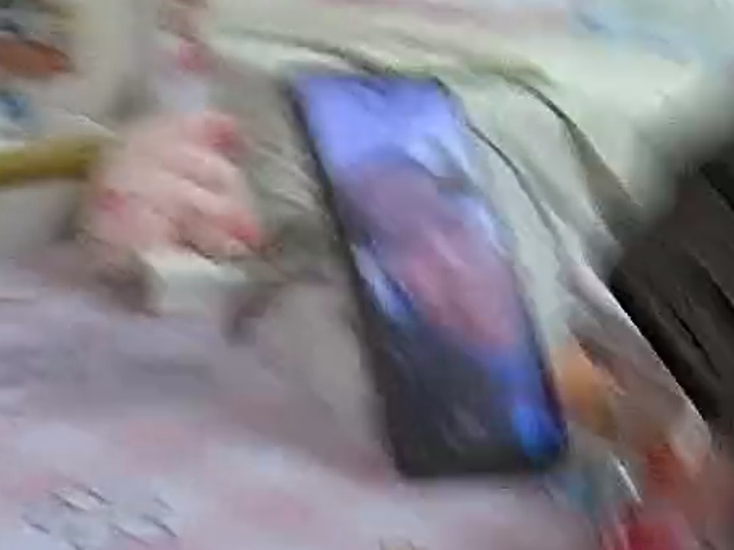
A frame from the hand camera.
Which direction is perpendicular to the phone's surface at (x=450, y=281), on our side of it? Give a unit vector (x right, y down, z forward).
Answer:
(0.41, -0.37, -0.83)
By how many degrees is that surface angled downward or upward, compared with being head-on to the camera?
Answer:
Up by 24°.
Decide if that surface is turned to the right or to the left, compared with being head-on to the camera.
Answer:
Right.
